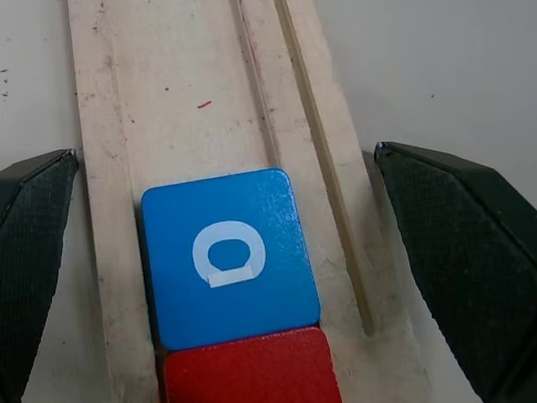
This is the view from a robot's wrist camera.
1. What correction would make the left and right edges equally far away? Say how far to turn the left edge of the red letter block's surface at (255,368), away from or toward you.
turn it 7 degrees away from me
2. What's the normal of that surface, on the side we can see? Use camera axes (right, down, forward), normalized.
[0.16, -0.15, -0.98]
